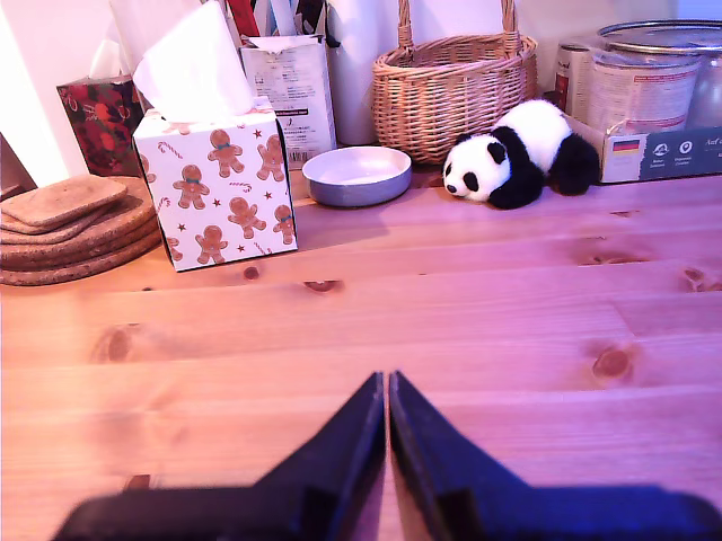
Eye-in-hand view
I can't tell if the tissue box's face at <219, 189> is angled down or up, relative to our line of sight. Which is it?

down

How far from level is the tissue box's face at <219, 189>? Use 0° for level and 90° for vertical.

89°

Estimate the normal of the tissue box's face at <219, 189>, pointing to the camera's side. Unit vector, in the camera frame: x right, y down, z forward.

x=0.24, y=0.50, z=-0.83

